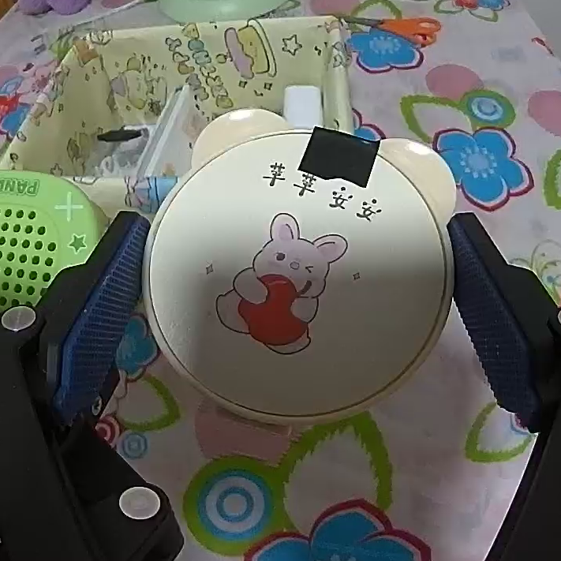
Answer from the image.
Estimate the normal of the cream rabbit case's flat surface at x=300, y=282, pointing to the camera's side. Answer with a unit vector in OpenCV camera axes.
x=-0.11, y=-0.18, z=-0.98

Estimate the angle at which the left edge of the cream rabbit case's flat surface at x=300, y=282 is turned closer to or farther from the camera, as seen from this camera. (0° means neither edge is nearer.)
4 degrees farther from the camera.

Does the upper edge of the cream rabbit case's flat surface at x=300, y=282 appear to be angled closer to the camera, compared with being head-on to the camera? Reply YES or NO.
NO

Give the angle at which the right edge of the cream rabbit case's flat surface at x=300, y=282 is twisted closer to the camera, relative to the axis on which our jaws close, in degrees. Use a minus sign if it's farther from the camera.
5

